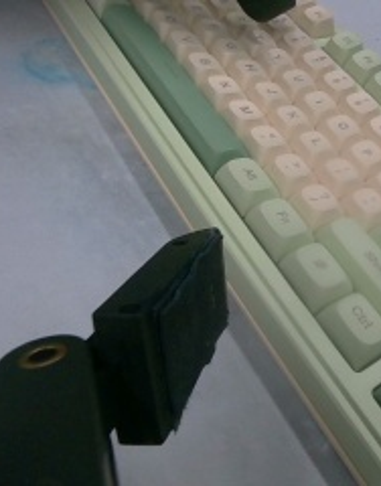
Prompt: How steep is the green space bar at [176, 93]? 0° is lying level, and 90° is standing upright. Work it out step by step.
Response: Ends: lower [232, 166]; upper [110, 6]
Axis, upper to lower (right, down, forward): [0.43, 0.72, -0.54]
Up: [0.05, -0.62, -0.79]
Result: 0°

